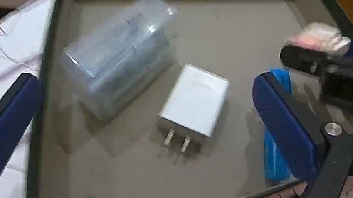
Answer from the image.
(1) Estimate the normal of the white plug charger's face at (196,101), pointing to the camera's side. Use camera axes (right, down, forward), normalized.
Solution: x=0.16, y=-0.42, z=-0.89
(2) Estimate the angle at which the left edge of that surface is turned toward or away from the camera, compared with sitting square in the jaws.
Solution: 3 deg toward
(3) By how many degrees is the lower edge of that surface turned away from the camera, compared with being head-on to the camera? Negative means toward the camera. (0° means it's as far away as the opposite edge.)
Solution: -25
